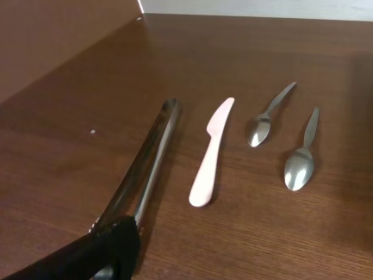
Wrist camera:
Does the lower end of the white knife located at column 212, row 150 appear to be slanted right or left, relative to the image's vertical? left
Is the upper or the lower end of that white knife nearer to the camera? lower
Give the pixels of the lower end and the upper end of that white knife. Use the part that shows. column 198, row 207 and column 225, row 95
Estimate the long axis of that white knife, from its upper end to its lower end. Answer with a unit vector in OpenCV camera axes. [-0.23, 0.69, -0.68]
